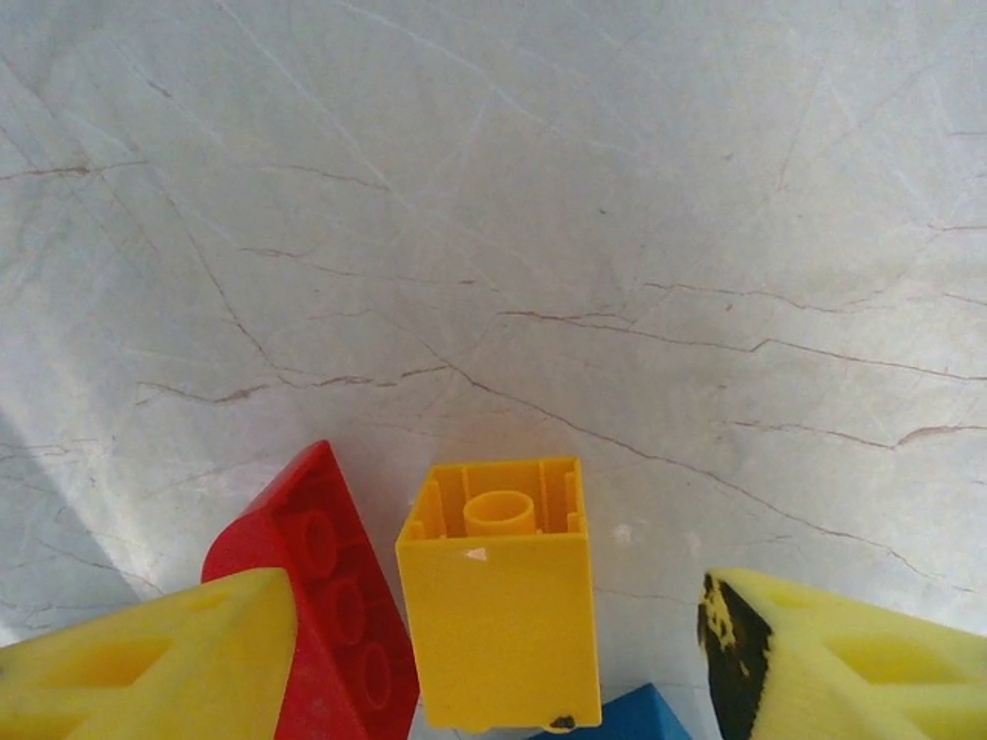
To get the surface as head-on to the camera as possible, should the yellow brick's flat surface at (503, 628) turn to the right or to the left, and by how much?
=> turn it 4° to the right
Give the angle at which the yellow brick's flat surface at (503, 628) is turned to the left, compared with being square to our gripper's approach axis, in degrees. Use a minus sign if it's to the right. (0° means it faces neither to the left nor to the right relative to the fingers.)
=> 4
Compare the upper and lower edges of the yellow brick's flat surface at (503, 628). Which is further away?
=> the lower edge
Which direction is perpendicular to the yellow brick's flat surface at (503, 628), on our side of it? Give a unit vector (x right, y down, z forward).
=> (-0.07, 0.24, -0.97)
